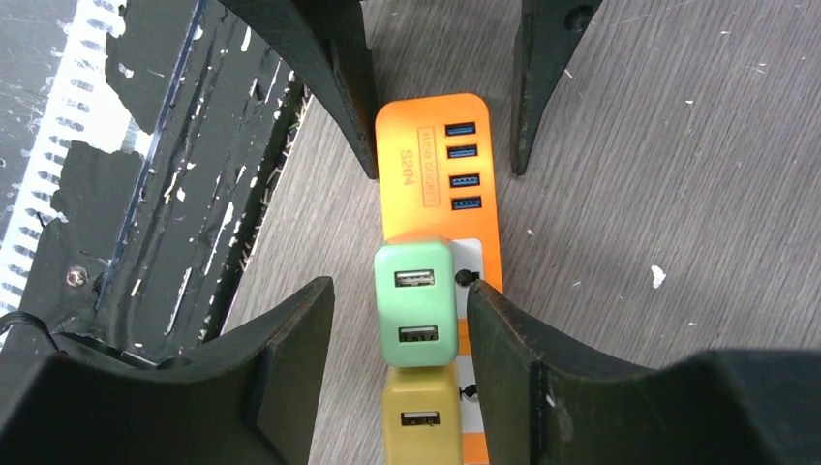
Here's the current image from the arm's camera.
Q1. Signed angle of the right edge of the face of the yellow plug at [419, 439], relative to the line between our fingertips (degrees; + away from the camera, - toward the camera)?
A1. -3

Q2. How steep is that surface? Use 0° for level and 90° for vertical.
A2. 3°.

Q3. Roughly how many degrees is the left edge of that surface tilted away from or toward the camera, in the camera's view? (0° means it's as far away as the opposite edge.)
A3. Away from the camera by 2°.

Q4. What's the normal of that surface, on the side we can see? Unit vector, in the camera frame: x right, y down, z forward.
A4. (-0.04, 0.05, -1.00)

